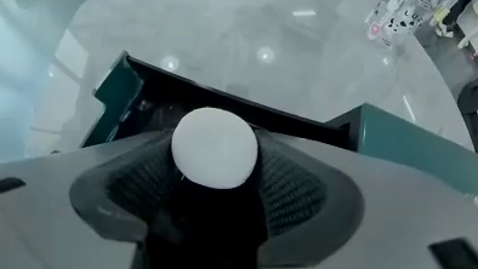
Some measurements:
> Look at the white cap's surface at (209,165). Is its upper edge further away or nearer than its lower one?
Nearer.
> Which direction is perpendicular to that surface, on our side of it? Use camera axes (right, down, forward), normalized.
[0.01, 0.08, -1.00]
